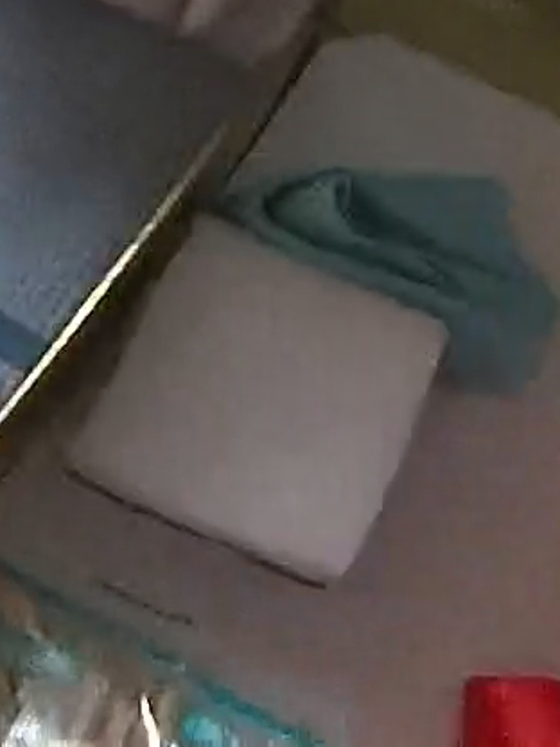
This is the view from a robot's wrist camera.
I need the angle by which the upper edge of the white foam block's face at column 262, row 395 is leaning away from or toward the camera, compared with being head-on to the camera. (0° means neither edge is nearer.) Away from the camera by 15 degrees
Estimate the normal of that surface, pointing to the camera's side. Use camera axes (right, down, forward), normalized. (0.21, -0.28, -0.94)
